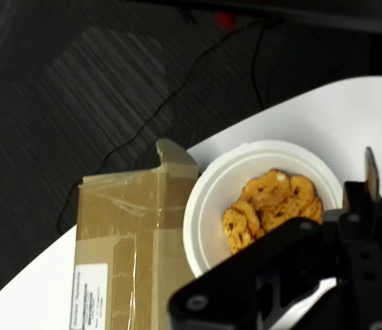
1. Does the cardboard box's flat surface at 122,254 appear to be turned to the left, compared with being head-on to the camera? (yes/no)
Yes
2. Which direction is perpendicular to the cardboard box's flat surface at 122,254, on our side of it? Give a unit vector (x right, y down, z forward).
(-0.67, -0.16, -0.72)
